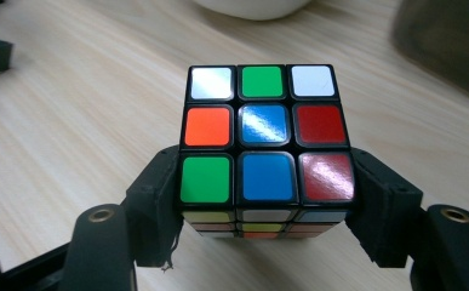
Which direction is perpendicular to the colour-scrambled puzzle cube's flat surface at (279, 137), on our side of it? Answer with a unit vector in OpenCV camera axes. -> [-0.05, -0.44, -0.90]
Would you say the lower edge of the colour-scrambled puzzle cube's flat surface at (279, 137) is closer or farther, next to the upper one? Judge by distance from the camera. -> closer
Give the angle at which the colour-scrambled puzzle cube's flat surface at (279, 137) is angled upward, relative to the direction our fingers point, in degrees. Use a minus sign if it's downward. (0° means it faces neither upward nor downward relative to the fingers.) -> 44
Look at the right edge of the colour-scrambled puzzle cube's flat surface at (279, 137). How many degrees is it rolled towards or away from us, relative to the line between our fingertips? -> 3 degrees towards us
